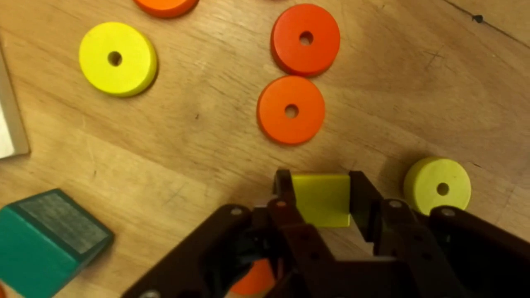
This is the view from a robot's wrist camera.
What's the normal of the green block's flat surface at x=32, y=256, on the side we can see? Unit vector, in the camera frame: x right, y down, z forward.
x=0.08, y=0.06, z=-0.99
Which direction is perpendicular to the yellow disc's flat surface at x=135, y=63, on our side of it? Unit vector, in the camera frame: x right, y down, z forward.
x=0.08, y=0.07, z=-0.99
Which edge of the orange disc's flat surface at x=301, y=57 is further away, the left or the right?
Right.
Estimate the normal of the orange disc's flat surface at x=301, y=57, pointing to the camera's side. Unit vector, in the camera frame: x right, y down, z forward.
x=0.07, y=0.06, z=-1.00
